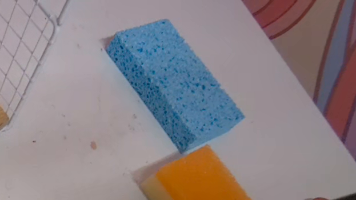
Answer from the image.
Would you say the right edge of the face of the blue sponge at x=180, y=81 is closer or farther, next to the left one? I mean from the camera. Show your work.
Normal (right, down, forward): [0.61, -0.64, -0.47]
Result: Farther.
